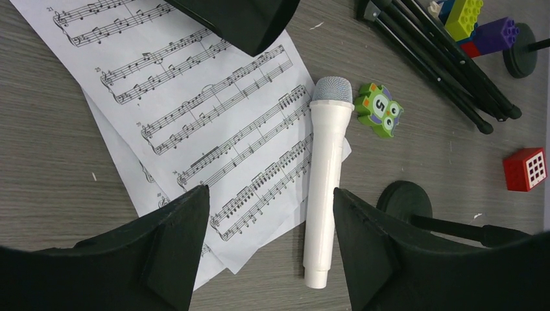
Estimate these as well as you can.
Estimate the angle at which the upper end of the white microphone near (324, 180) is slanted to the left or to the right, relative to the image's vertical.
Right by 6 deg.
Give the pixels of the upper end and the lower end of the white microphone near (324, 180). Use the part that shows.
(334, 77) and (313, 288)
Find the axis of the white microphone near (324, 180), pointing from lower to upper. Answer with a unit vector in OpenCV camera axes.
(0.09, -1.00, -0.02)
